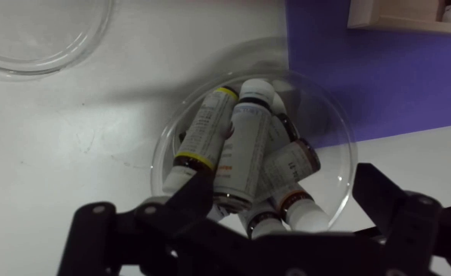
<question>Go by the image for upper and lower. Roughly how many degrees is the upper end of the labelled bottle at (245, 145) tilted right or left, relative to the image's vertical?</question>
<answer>13 degrees right</answer>
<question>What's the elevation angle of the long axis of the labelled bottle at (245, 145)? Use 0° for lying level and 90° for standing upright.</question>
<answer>39 degrees</answer>
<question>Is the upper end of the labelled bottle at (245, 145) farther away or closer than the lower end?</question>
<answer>farther away</answer>
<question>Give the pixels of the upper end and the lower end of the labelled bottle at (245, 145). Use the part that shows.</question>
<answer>(261, 79) and (229, 212)</answer>
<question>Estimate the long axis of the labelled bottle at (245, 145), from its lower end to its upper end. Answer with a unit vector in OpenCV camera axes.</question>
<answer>[0.24, -0.85, 0.46]</answer>
